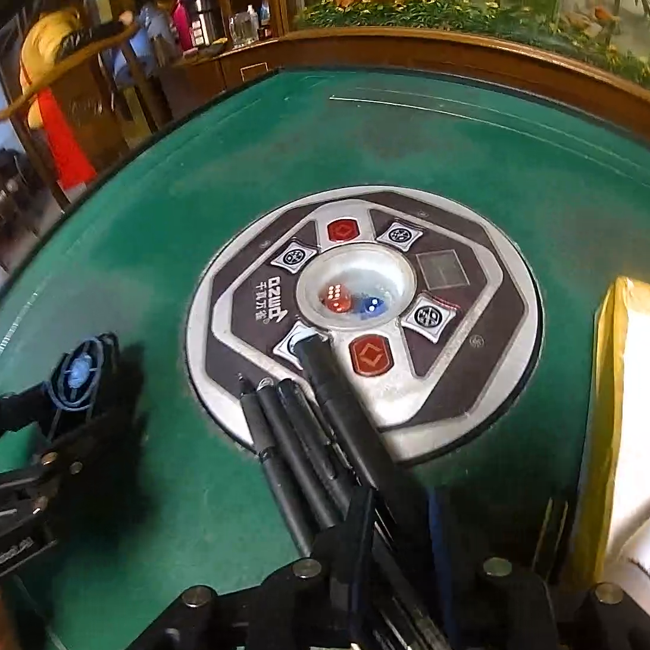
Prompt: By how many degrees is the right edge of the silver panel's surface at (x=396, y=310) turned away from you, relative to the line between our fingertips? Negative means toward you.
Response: 0

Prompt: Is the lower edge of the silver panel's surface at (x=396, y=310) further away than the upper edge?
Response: Nope.

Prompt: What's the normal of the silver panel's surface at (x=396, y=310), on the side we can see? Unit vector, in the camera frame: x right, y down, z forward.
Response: x=-0.18, y=-0.58, z=-0.79

